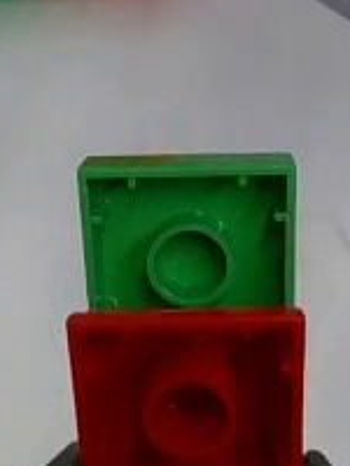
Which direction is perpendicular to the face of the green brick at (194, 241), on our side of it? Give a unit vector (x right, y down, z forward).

(-0.05, 0.10, -0.99)

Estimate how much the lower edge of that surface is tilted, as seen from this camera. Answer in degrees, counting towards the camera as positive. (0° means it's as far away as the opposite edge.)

-6

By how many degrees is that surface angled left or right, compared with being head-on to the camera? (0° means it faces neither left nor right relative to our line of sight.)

left by 2 degrees

